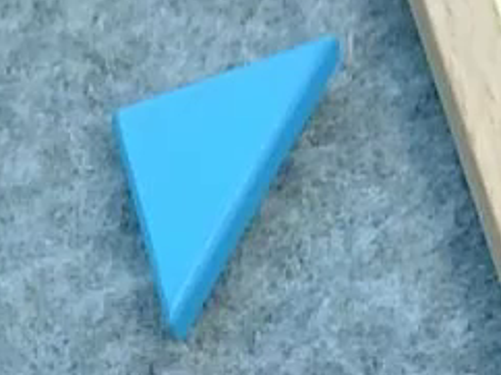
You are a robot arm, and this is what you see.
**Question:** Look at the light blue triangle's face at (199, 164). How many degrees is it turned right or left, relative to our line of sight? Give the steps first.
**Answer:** Normal (right, down, forward): [-0.13, -0.36, -0.92]
Result: left by 11 deg

